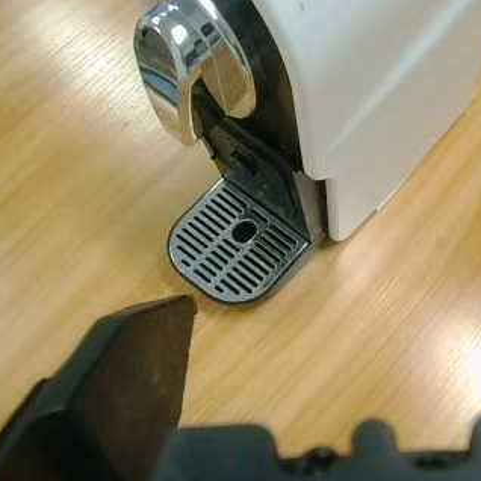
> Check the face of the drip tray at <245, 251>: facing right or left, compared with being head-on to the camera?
Left
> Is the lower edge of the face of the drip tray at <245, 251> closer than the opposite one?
Yes
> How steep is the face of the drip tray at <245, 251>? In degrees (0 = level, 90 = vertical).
1 deg
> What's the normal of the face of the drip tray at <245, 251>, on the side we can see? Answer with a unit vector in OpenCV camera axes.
(-0.18, -0.41, -0.89)
